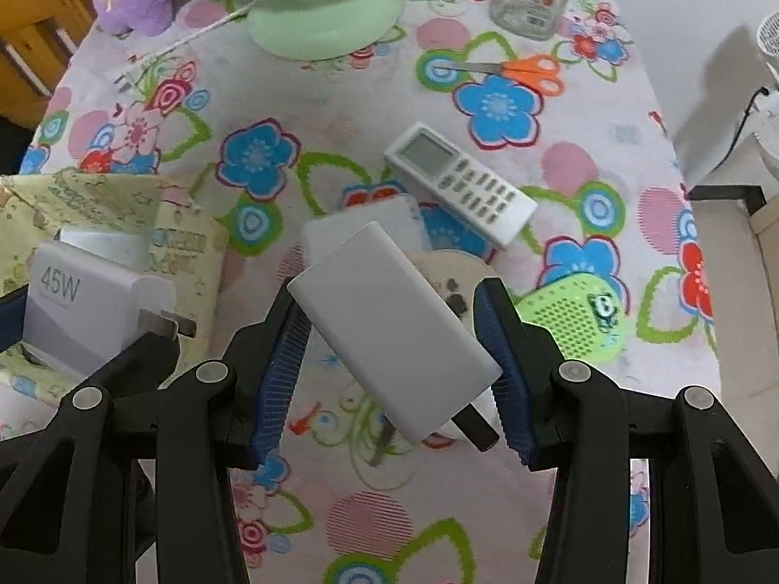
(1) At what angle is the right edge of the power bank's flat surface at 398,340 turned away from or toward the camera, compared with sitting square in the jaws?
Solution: 4° toward
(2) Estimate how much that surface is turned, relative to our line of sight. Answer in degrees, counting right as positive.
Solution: -3
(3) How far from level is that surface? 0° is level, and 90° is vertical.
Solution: 10°
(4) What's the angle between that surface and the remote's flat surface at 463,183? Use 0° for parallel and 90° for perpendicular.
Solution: 10°
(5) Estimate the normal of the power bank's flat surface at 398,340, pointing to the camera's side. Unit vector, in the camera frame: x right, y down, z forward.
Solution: (-0.07, -0.07, -0.99)
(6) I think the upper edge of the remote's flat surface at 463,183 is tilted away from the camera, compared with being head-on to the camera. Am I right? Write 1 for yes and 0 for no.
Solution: 1
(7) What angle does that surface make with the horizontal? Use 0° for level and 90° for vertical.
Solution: 1°
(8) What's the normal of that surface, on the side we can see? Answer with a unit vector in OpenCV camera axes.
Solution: (-0.04, -0.24, -0.97)
